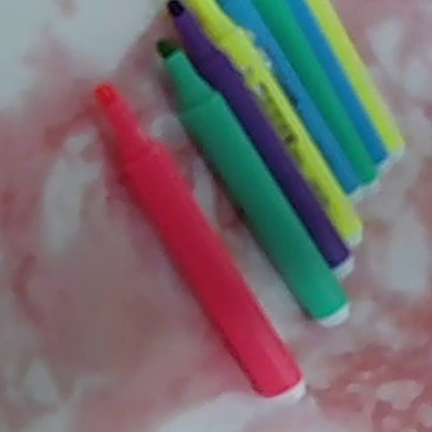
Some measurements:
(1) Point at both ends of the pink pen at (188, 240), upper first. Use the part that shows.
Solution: (96, 85) and (285, 394)
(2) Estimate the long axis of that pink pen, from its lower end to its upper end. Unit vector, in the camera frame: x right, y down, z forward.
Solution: x=-0.51, y=-0.84, z=-0.18
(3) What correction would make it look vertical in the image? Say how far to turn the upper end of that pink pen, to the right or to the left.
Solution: Turn it 31 degrees right
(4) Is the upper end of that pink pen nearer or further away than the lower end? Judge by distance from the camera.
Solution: Nearer
